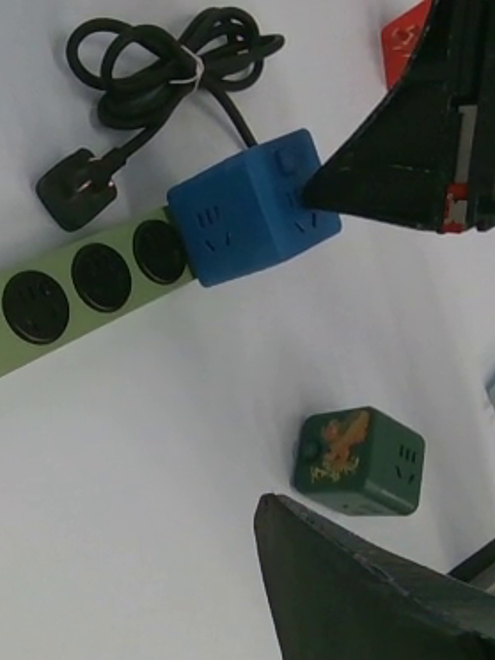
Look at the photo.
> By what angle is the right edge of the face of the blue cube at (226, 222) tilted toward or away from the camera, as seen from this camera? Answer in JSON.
{"direction": "toward", "degrees": 37}
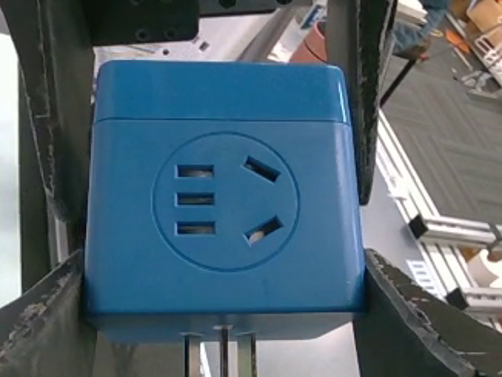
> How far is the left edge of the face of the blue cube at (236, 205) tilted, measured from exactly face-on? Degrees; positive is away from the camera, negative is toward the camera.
-2
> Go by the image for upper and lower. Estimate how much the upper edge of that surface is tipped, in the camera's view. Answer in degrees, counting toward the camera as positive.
-21
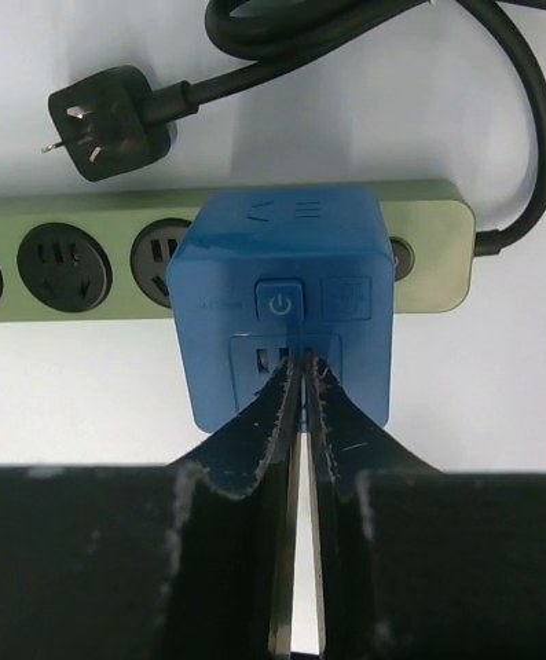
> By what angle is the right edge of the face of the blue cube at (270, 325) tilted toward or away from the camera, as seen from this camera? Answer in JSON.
{"direction": "toward", "degrees": 5}
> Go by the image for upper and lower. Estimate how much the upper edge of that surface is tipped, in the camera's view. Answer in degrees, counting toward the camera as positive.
25
